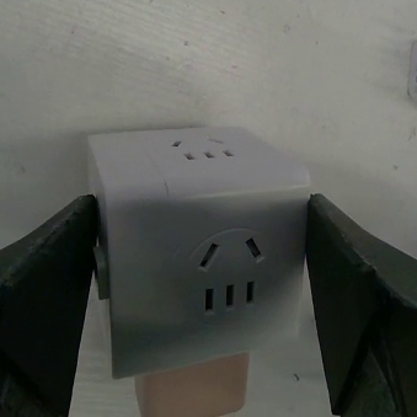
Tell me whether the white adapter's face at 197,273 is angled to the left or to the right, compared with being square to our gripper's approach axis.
right
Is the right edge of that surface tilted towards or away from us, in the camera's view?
away
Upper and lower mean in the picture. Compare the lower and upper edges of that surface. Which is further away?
lower
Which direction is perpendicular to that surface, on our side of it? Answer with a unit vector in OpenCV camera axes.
(0.28, 0.36, -0.89)
